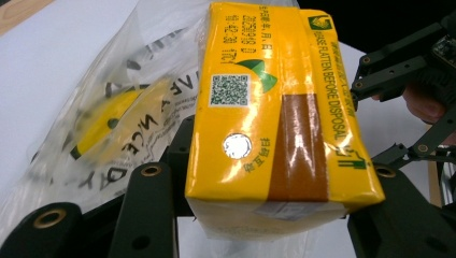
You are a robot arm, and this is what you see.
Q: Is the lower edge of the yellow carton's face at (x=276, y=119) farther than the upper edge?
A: No
